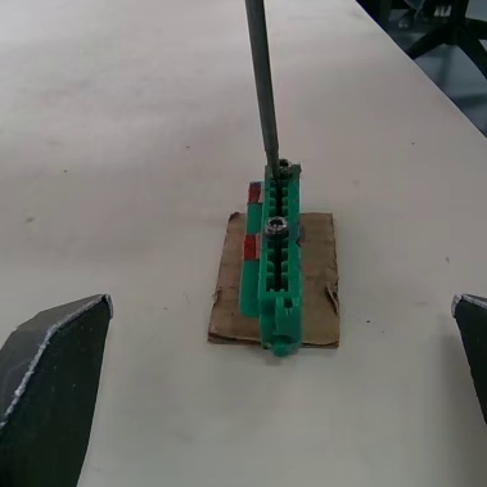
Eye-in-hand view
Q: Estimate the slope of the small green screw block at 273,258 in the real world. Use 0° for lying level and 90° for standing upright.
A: 13 degrees.
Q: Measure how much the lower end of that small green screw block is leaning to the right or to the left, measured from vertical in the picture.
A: 0 degrees.
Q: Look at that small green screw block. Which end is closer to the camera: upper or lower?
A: The lower end.
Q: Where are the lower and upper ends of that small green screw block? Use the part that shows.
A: 272,356 and 273,159
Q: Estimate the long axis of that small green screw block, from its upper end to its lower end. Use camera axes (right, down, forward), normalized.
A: (-0.03, 0.83, -0.56)
